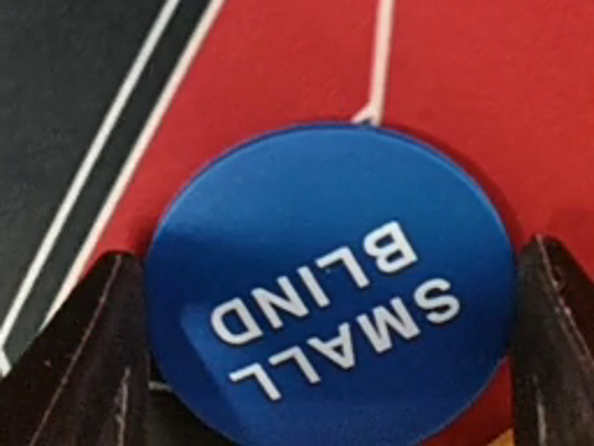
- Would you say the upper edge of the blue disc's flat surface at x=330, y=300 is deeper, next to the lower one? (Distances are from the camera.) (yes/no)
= No.
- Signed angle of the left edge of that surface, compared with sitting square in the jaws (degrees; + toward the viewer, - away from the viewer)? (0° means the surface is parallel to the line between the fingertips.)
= 0
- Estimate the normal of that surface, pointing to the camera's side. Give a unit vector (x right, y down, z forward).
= (-0.03, 0.30, -0.95)
